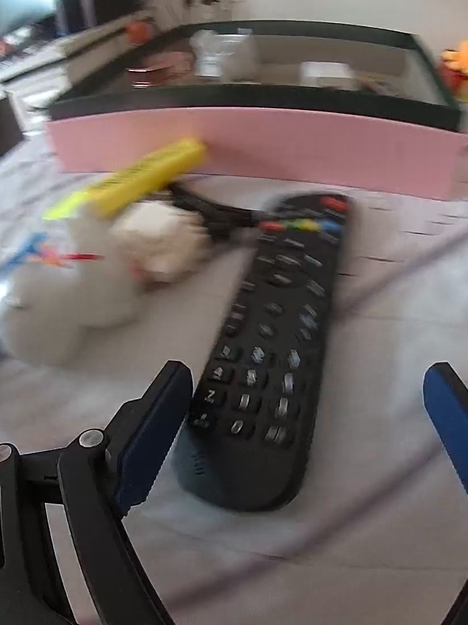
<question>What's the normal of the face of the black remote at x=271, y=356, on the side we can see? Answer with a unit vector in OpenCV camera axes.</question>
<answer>[-0.17, -0.57, -0.81]</answer>
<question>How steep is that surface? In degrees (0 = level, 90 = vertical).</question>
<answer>1 degree</answer>
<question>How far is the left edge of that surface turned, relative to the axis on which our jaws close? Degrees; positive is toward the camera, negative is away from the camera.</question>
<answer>0</answer>
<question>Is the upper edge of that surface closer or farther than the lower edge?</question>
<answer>farther</answer>
